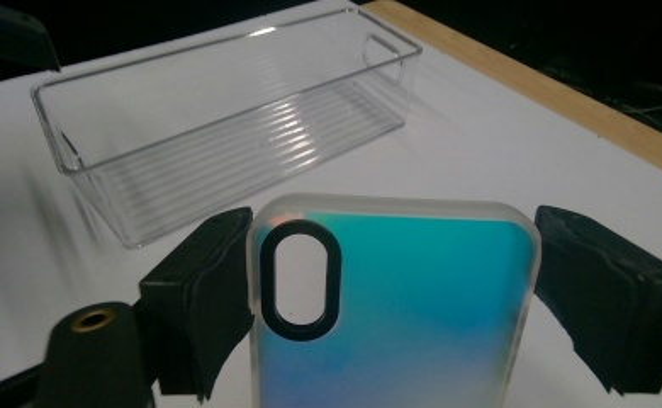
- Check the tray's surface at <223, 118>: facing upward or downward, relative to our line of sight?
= up
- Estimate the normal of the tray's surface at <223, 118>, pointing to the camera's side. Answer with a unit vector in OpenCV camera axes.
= x=0.01, y=-0.65, z=-0.76
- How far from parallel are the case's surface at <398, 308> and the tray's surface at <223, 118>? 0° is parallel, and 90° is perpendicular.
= 57°
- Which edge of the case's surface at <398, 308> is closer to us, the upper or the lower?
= upper
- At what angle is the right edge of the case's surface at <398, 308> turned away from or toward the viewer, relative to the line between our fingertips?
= away by 2°
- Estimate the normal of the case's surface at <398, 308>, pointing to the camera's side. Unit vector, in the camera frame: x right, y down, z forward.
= x=-0.04, y=0.29, z=-0.96
